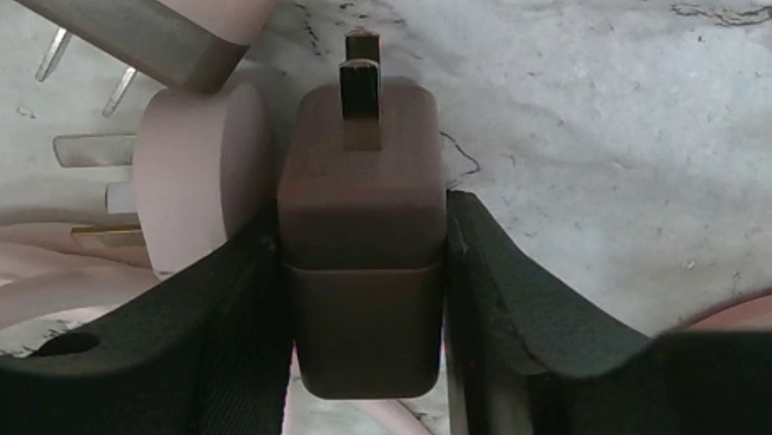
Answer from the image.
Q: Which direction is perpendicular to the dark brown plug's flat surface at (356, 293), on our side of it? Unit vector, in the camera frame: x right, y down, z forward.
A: (-0.01, 0.59, -0.81)
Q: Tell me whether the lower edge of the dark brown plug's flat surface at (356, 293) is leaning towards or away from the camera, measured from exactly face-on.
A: away from the camera
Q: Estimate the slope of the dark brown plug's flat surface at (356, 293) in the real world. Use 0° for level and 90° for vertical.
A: 2°
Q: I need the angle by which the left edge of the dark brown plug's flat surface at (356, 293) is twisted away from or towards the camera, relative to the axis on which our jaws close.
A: 0°
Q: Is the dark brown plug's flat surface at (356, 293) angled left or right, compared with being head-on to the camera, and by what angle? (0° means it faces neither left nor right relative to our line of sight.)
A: left by 3°
